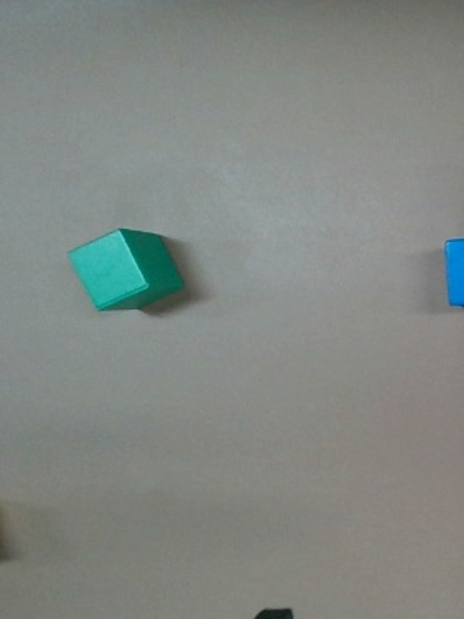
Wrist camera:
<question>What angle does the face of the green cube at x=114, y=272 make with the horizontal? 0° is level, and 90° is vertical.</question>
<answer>2°</answer>
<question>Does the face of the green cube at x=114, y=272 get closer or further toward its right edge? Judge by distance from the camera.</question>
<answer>closer</answer>
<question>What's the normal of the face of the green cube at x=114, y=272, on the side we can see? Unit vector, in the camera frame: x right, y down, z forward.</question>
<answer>[-0.48, 0.04, -0.88]</answer>
